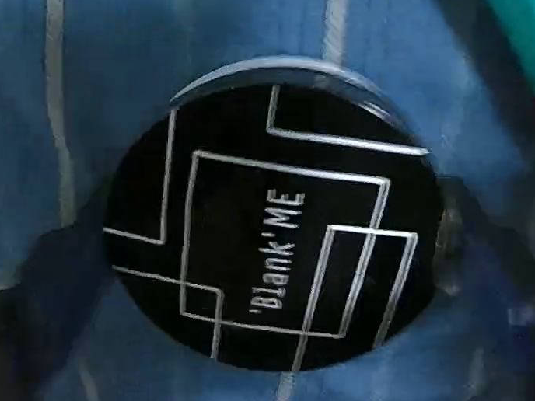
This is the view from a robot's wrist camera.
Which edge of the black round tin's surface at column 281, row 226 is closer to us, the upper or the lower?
upper
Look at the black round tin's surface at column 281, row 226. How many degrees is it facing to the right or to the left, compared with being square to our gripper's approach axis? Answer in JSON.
{"direction": "none", "degrees": 0}
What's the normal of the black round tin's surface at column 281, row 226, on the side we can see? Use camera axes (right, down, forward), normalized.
(-0.01, 0.43, -0.90)
